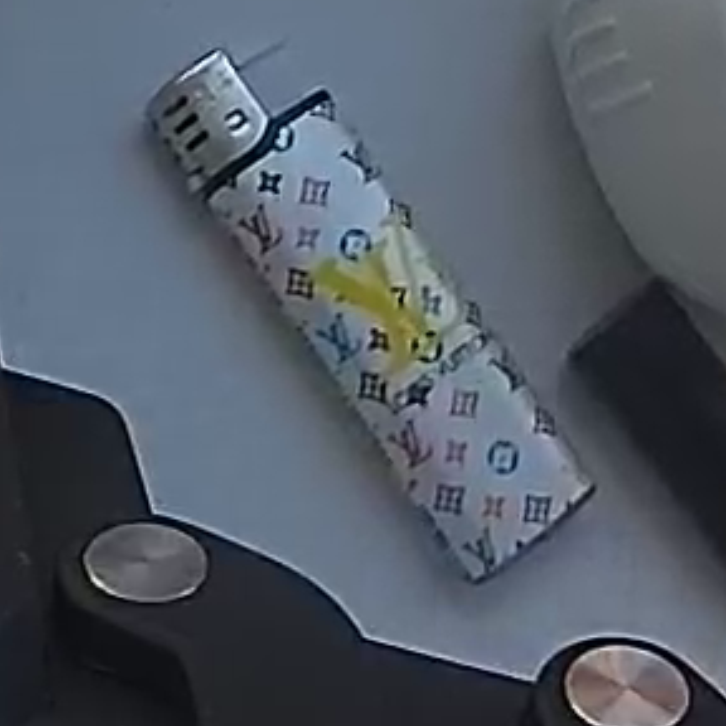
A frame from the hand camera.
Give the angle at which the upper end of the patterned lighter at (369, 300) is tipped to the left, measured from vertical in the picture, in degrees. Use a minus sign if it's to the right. 36
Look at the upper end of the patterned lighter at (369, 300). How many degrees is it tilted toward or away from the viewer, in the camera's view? toward by 1°
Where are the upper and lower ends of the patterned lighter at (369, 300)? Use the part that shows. (192, 63) and (540, 537)
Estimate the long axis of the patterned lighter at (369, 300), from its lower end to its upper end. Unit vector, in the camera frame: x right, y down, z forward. [-0.59, -0.80, -0.05]
